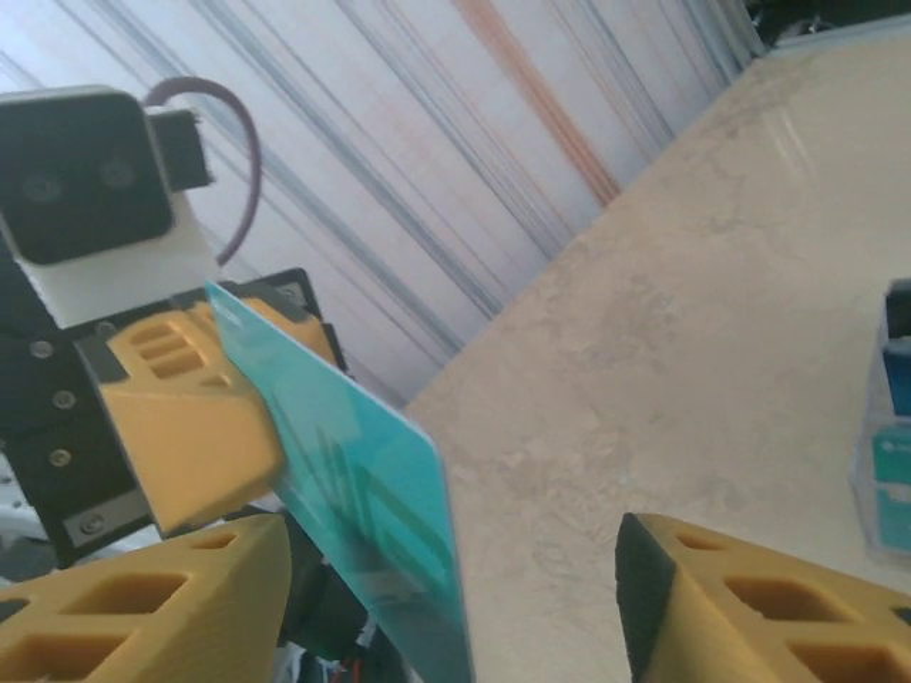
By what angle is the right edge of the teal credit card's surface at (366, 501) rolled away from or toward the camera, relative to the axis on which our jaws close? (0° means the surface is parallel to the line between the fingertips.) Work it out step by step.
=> Normal (right, down, forward): x=-0.78, y=0.33, z=-0.53
Line between the fingertips: x=1.00, y=0.00, z=-0.01
Result: toward by 51 deg
